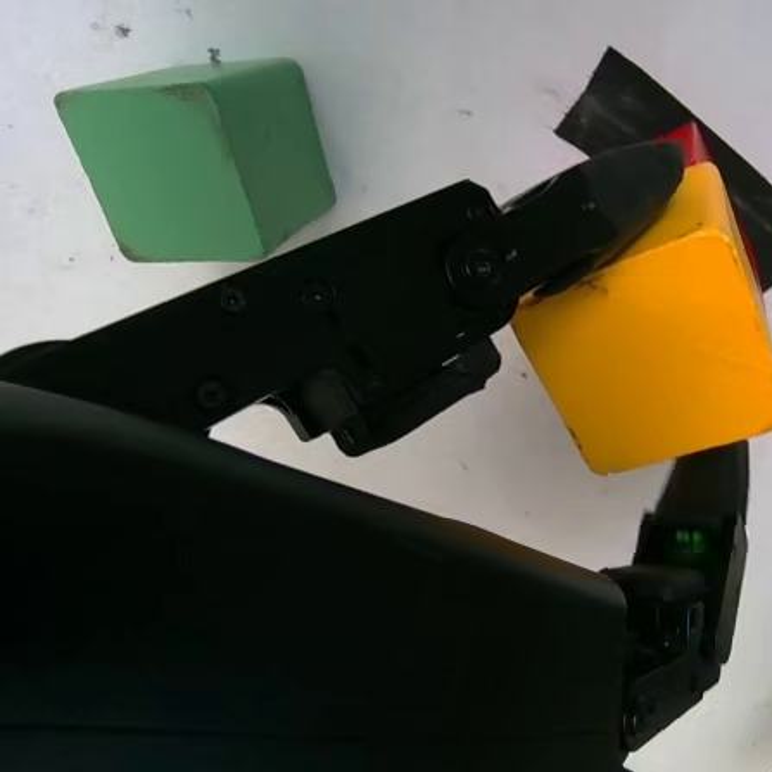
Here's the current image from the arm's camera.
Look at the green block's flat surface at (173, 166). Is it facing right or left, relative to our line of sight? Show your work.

Normal (right, down, forward): (-0.37, 0.57, -0.73)
Result: Left.

